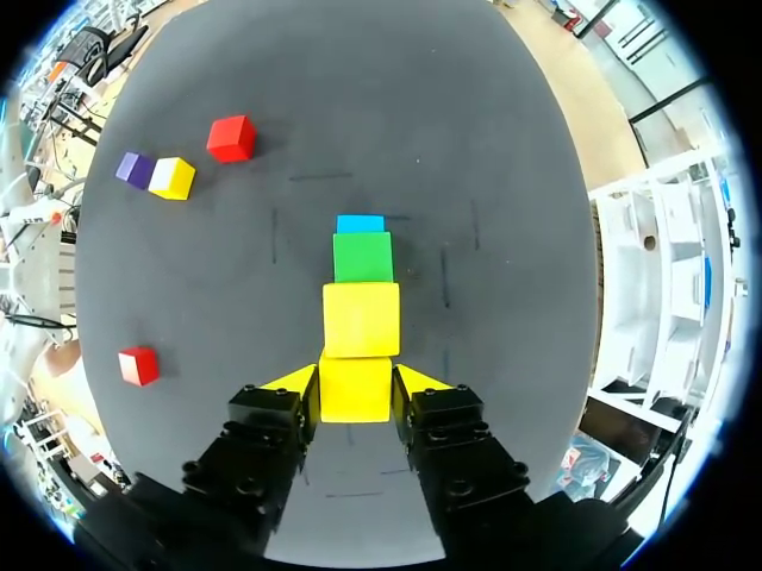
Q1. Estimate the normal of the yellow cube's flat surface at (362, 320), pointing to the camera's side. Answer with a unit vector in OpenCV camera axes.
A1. x=0.11, y=0.03, z=-0.99

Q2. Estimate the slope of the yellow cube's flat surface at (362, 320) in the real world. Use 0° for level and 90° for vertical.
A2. 1°.

